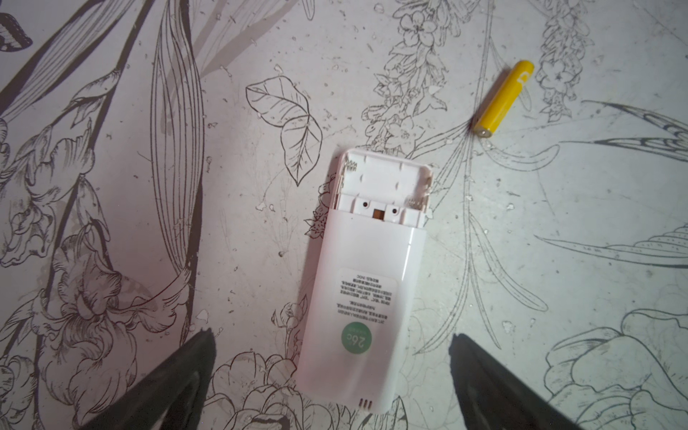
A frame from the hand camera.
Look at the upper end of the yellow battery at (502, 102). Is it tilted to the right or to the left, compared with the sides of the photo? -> To the right.
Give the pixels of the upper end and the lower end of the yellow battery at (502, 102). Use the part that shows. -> (527, 60) and (480, 137)
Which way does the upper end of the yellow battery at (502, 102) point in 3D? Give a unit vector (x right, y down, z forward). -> [0.55, -0.83, 0.01]
